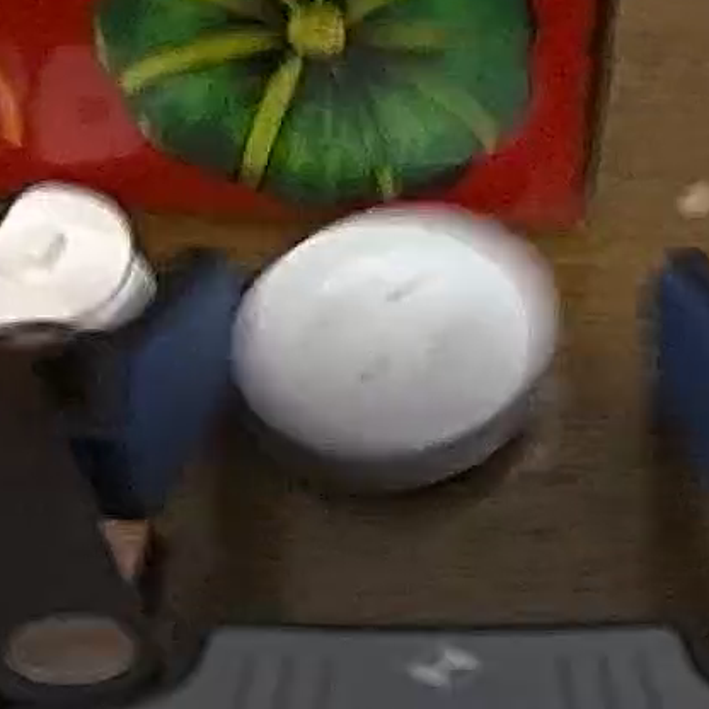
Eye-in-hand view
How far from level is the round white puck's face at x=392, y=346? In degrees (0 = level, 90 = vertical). 6°
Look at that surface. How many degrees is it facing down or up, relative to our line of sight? 31° up
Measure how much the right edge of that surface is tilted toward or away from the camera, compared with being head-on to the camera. 5° toward
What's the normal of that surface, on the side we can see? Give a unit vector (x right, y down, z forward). [-0.09, -0.50, -0.86]
